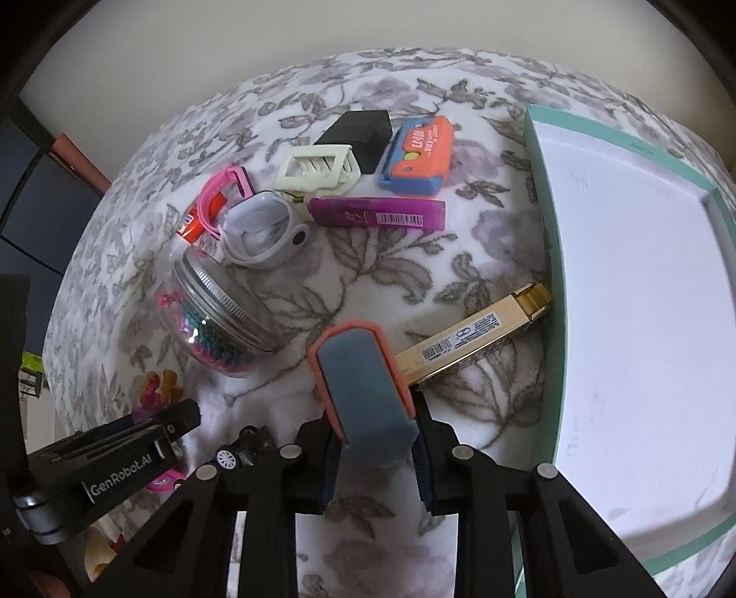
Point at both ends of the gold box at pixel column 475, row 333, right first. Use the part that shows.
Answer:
column 548, row 290 and column 401, row 374
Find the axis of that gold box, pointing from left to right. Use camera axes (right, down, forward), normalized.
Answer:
[0.88, -0.47, -0.04]
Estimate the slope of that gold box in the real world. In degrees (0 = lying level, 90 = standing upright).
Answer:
0 degrees
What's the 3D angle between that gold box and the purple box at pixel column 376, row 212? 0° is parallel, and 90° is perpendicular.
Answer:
38 degrees
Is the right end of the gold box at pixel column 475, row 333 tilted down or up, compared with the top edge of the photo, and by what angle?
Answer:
up by 30 degrees
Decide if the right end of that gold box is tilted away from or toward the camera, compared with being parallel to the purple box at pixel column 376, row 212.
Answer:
away
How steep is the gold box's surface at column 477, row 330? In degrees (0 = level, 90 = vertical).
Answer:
2 degrees
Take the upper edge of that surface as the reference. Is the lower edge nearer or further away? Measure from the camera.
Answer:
nearer
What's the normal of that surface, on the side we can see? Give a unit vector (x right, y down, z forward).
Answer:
[-0.26, -0.35, -0.90]
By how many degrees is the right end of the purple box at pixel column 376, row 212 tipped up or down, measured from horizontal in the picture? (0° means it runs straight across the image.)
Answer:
down by 1 degree
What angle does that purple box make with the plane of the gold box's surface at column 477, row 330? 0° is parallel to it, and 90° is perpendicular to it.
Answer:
0 degrees
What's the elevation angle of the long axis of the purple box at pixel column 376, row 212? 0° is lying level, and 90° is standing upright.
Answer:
0 degrees
